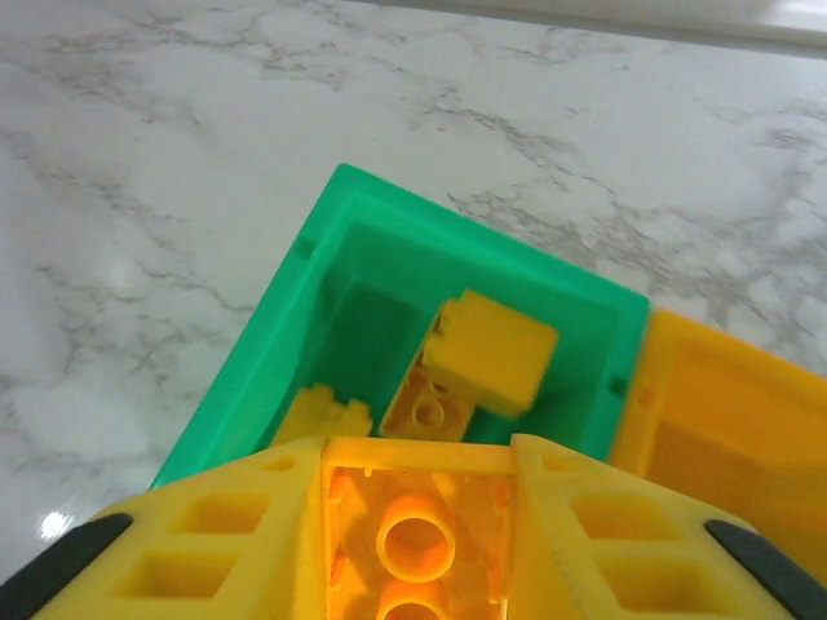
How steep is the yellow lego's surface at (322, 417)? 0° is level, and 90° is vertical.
1 degree.

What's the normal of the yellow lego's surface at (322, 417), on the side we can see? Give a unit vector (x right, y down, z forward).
(0.10, -0.31, -0.95)

